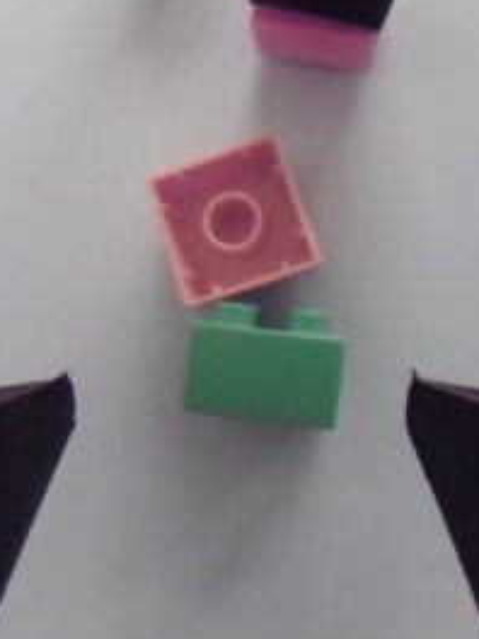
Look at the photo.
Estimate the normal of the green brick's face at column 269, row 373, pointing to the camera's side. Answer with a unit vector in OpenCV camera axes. [-0.08, 0.03, -1.00]
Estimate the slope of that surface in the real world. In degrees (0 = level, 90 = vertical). 2 deg
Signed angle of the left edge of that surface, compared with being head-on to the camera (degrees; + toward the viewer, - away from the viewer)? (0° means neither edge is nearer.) -1
